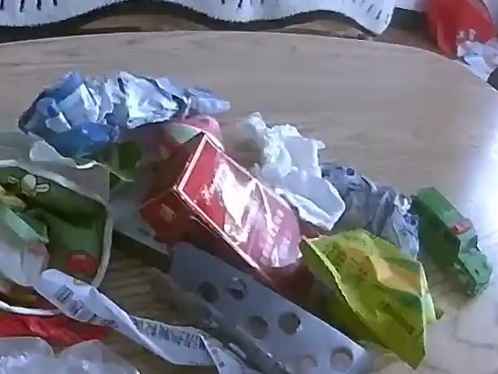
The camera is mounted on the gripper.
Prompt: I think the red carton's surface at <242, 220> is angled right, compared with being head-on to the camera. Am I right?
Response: Yep

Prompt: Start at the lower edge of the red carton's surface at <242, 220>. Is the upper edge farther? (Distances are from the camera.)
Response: Yep

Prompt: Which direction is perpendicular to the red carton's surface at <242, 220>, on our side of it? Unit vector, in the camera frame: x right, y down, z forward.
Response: [0.66, -0.53, -0.53]

